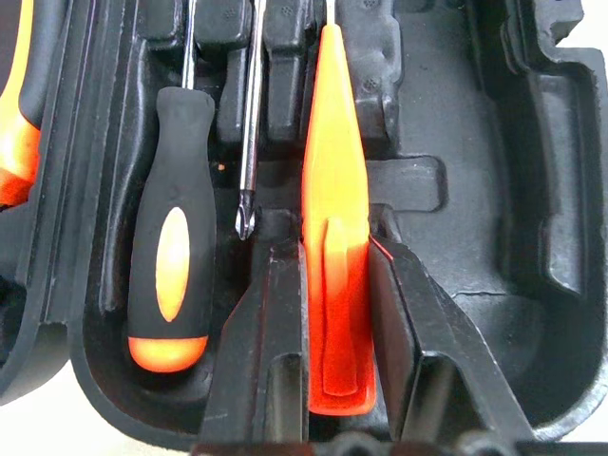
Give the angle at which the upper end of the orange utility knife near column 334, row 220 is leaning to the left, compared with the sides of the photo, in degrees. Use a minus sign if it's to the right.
1
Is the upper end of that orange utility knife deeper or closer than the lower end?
Deeper.
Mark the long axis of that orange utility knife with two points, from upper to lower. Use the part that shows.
column 329, row 22 and column 339, row 414
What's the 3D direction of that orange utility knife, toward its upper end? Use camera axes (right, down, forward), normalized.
x=-0.01, y=-0.98, z=0.21
